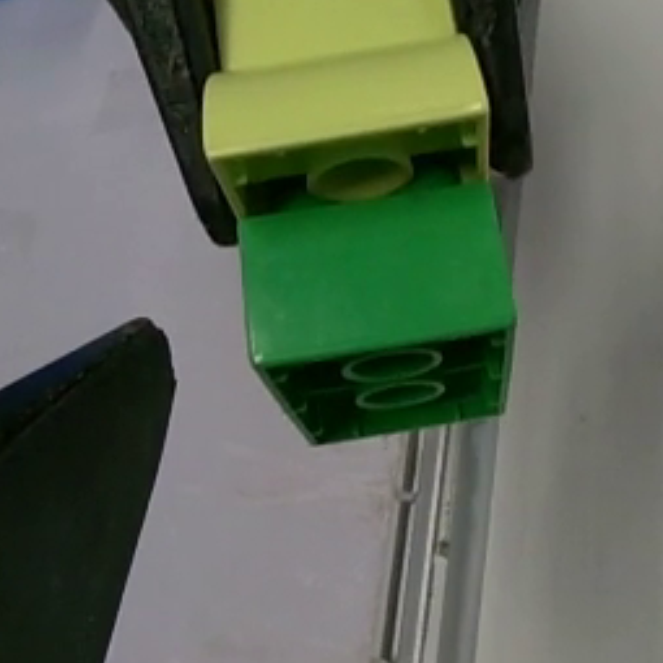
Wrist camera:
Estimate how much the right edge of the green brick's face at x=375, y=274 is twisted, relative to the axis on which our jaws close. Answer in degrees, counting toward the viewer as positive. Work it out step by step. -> Normal (right, down, forward): [-0.18, -0.35, -0.92]
Line between the fingertips: [0.99, 0.02, -0.13]
Result: 3
